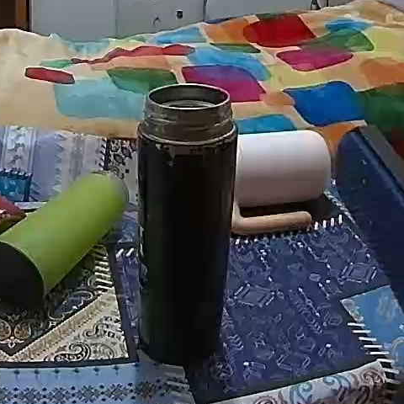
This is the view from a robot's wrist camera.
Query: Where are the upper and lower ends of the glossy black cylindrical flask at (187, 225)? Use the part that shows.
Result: (194, 84) and (176, 363)
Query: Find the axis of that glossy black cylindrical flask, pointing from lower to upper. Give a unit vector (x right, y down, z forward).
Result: [0.05, -0.88, -0.46]
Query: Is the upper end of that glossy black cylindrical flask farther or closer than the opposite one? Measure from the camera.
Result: closer
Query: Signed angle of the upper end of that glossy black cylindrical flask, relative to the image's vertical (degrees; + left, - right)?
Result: -4
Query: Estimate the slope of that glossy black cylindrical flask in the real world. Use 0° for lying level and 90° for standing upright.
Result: 87°
